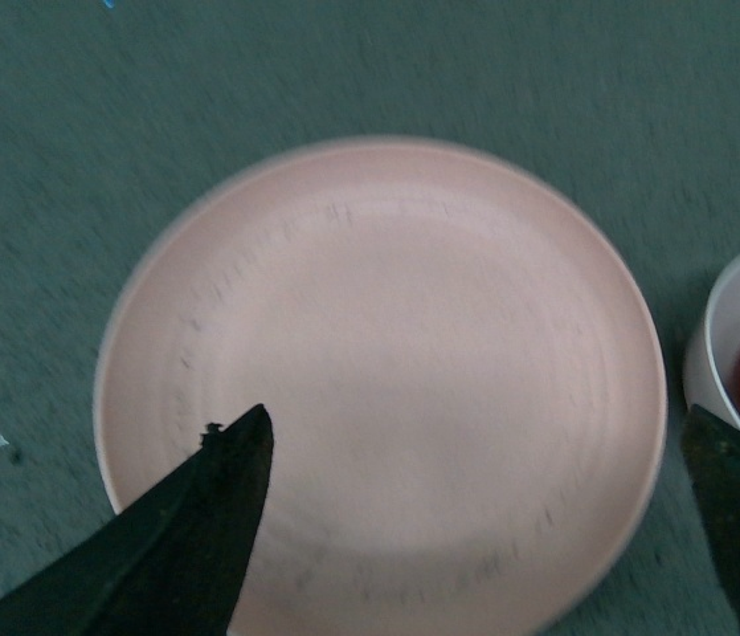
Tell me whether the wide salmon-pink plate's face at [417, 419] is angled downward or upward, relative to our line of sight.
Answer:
up
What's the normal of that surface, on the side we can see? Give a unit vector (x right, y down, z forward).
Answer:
(-0.04, -0.46, -0.89)
